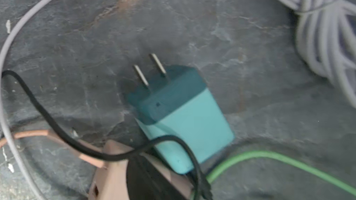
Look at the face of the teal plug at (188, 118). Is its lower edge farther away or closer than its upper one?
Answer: farther away
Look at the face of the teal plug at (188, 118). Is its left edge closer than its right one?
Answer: yes
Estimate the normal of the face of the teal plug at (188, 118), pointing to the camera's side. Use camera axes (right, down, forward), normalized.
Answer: x=0.48, y=0.17, z=-0.86
